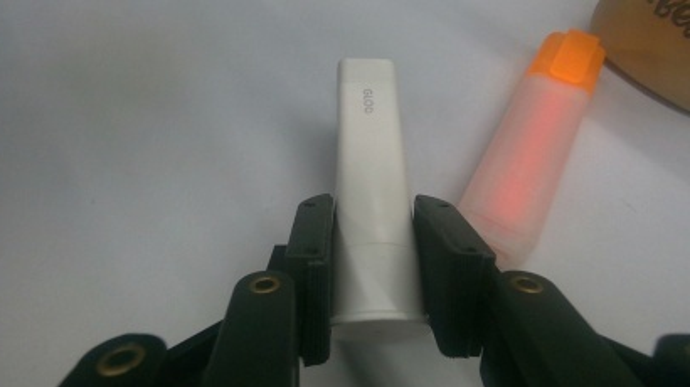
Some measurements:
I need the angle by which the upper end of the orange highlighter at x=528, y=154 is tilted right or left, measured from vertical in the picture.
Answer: right by 24 degrees
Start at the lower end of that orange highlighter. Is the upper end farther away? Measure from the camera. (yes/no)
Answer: yes
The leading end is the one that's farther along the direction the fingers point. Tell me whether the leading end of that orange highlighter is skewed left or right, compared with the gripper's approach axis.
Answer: right
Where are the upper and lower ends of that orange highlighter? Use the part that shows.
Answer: x=581, y=31 and x=483, y=258
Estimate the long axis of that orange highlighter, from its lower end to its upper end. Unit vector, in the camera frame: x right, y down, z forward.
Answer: x=0.51, y=-0.72, z=0.46
